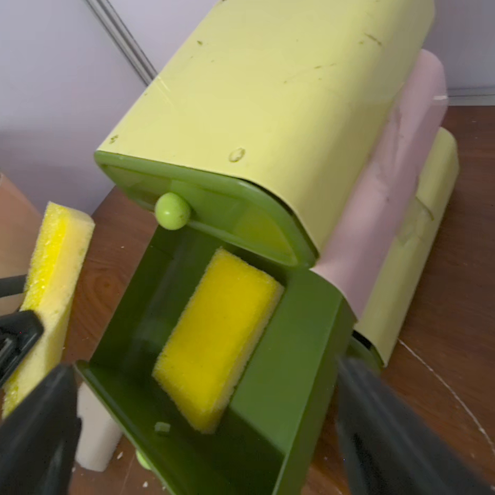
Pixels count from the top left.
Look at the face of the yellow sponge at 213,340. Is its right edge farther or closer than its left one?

closer

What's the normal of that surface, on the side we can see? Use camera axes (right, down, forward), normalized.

x=-0.31, y=-0.25, z=-0.92

